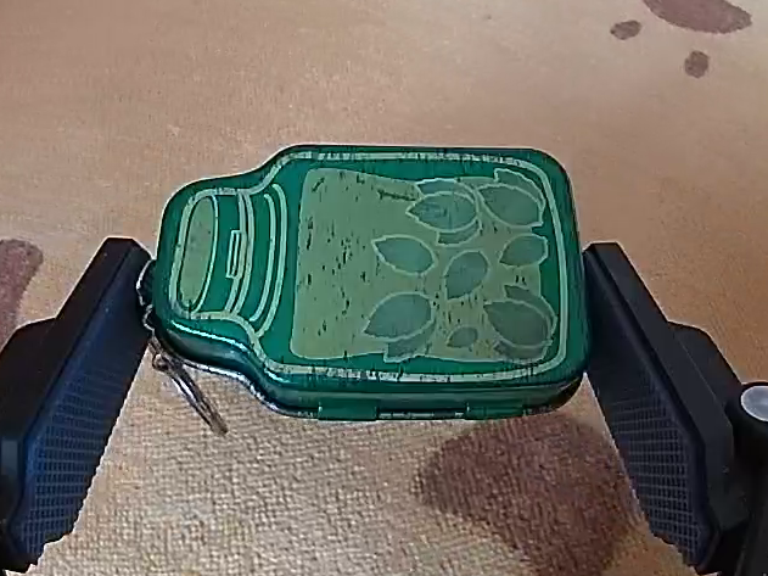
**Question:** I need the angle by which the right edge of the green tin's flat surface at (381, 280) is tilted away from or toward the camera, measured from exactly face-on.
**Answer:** 2° away from the camera

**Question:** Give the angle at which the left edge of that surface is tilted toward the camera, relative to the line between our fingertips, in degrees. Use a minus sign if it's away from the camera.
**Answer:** 0

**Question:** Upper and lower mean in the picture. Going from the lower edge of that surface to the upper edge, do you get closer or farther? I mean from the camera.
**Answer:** Farther

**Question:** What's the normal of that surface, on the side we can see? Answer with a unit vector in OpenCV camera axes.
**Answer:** x=0.04, y=-0.38, z=-0.92

